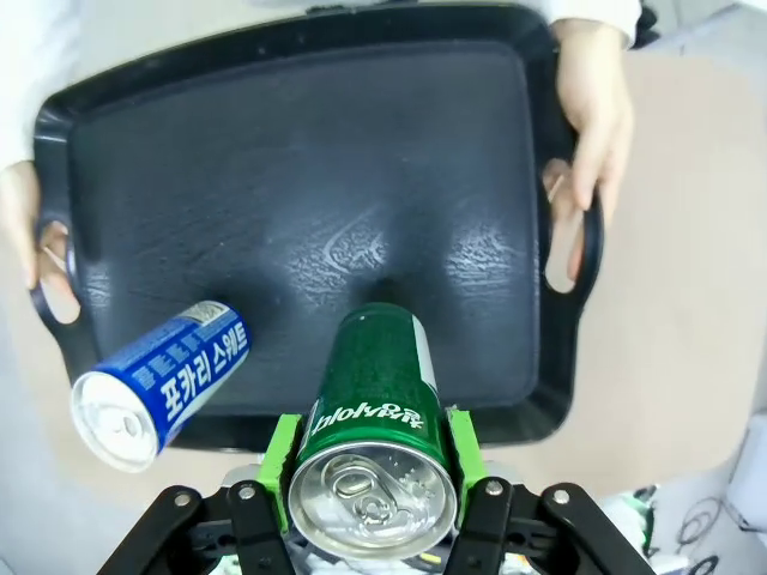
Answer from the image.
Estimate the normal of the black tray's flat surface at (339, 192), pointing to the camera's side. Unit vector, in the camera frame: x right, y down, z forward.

[-0.03, 0.21, -0.98]

